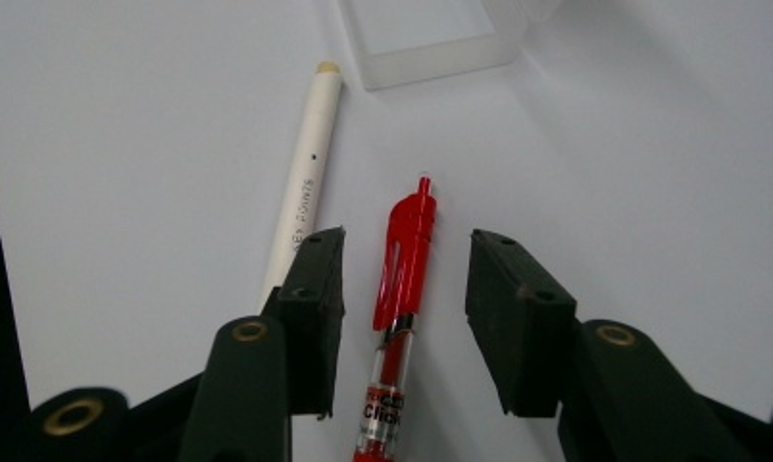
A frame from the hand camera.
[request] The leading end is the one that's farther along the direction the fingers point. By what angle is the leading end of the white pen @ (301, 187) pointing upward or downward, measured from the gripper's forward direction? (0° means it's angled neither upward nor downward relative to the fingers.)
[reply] 50° up
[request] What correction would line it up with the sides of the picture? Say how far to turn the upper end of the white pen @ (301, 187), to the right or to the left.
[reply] turn it 14° left
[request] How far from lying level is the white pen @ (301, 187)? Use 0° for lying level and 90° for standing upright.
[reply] 1°
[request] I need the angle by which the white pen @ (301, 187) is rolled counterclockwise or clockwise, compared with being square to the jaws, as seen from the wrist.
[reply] 12° CW
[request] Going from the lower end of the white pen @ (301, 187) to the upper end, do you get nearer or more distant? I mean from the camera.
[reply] more distant
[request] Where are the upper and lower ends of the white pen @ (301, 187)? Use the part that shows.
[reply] (333, 63) and (270, 307)
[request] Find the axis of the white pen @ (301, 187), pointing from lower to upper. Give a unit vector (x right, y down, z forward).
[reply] (0.15, -0.91, 0.38)
